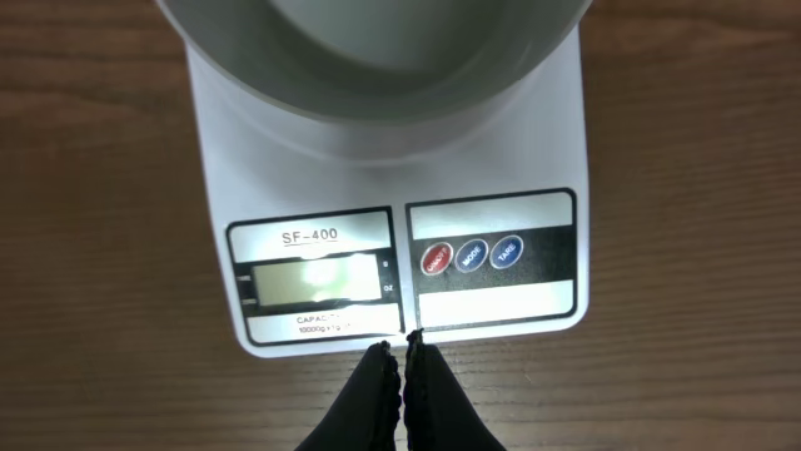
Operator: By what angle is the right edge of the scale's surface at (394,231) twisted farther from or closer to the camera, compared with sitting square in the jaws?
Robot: Farther by 1°.
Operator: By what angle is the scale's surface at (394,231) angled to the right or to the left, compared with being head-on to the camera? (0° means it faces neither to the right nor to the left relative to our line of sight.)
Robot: 0°.
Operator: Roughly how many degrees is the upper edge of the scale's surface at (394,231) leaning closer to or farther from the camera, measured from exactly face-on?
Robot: Closer by 12°.
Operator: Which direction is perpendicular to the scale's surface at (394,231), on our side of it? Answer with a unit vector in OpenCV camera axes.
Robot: [0.01, 0.20, -0.98]
